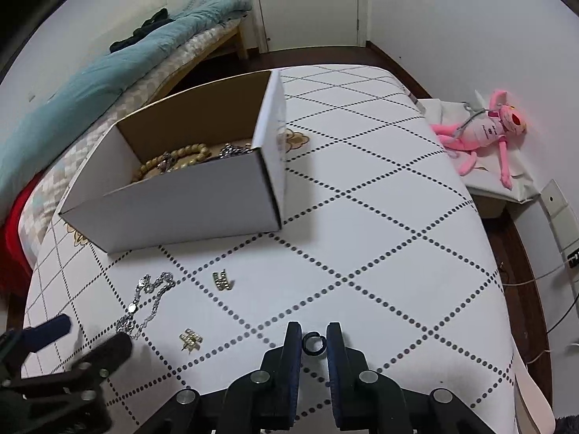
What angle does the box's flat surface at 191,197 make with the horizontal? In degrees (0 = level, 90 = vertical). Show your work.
Normal (right, down, forward): (0.01, 0.82, -0.57)
Up: (-0.15, -0.58, -0.80)
Result: 89 deg

